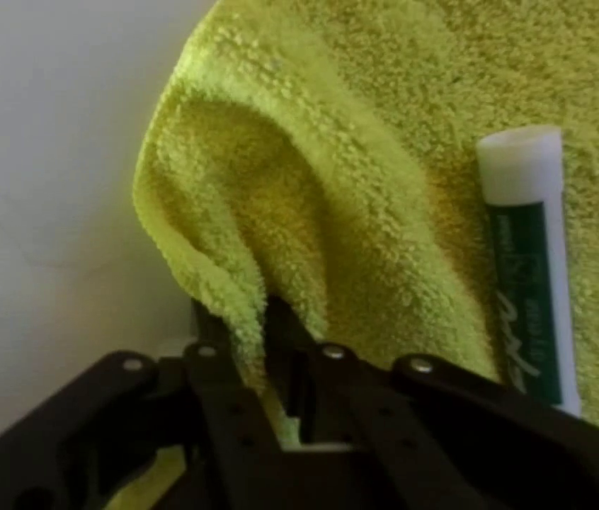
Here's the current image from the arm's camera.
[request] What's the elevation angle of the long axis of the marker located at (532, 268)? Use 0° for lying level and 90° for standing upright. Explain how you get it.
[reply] Ends: upper (522, 127); lower (543, 413)
Axis, lower to upper (right, down, forward): x=-0.18, y=-0.93, z=-0.33
Up: x=0.18, y=0.30, z=-0.94
Result: 0 degrees
